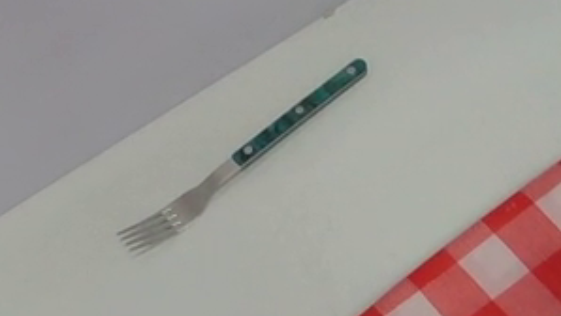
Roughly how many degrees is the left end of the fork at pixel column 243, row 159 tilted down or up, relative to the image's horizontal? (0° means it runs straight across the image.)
39 deg down

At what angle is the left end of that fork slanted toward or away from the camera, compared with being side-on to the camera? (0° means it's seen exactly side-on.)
3 deg toward

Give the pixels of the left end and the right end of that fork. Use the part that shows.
column 131, row 251 and column 364, row 60

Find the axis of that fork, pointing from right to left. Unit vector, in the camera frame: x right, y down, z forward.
(-0.78, 0.62, -0.09)

